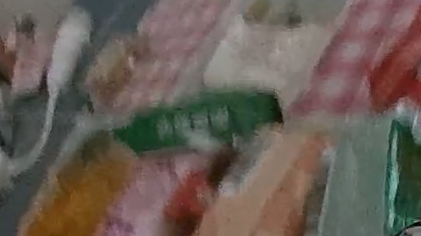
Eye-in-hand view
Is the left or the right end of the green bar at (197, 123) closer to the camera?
The right end.
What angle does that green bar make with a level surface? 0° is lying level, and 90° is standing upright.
19°.
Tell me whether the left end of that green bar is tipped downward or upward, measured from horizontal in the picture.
Downward.
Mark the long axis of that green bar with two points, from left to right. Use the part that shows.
(114, 141) and (281, 107)
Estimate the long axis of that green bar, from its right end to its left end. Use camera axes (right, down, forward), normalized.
[-0.95, 0.16, 0.28]
